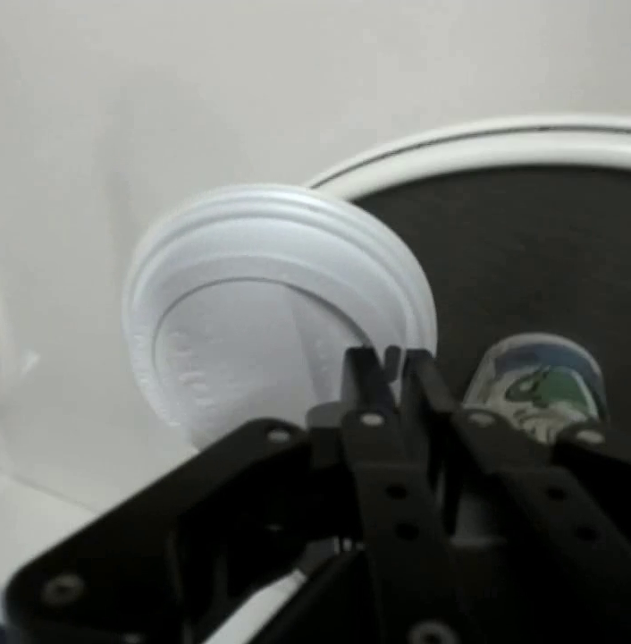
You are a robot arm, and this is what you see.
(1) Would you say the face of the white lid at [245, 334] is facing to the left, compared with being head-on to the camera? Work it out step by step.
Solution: Normal (right, down, forward): (-0.08, 0.45, -0.89)
Result: Yes
